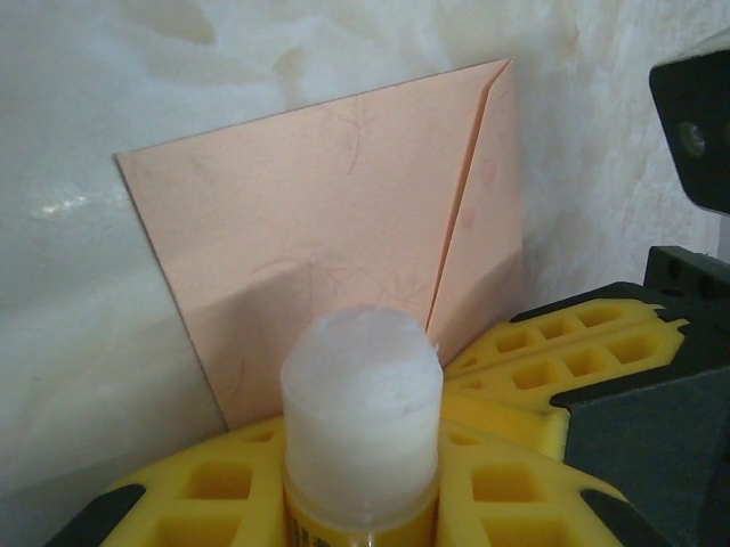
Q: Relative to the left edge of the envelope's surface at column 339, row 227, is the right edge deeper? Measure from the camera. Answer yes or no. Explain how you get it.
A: Normal (right, down, forward): [0.70, 0.11, -0.71]
Result: Yes
